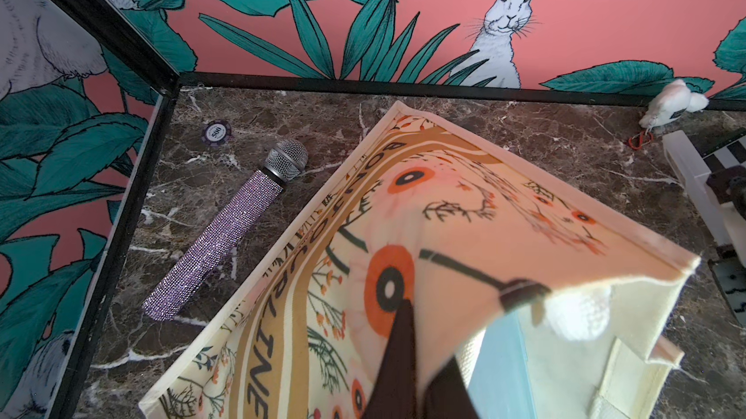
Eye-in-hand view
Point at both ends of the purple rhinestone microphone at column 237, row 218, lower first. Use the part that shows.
column 152, row 318 and column 300, row 143

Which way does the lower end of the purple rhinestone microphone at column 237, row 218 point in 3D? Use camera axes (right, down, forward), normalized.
(-0.59, 0.80, -0.10)

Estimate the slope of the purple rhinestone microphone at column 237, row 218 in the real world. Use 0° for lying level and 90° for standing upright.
3°

